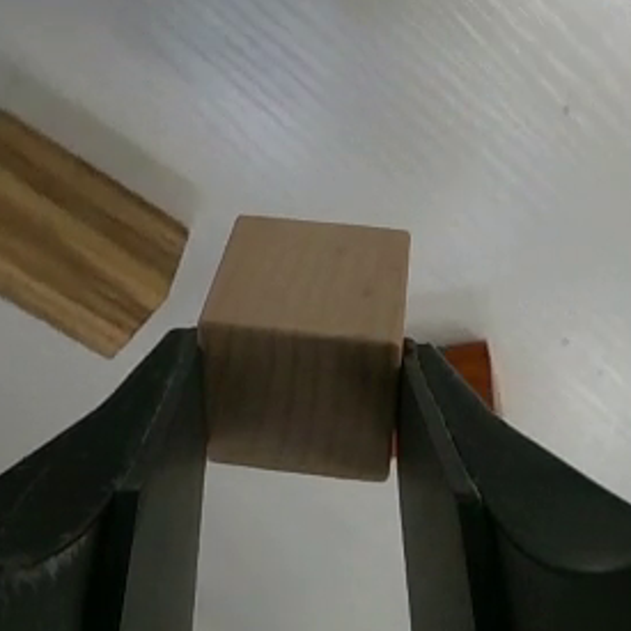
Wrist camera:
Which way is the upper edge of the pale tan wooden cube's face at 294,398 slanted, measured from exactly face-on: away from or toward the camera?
Toward.
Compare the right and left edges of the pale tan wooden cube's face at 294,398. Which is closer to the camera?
Right.
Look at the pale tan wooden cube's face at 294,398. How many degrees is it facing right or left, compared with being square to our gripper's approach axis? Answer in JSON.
{"direction": "left", "degrees": 8}
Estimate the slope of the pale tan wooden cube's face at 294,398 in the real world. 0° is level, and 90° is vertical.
7°.
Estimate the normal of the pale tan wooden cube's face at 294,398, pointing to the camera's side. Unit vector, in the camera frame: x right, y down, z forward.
x=-0.12, y=0.56, z=-0.82
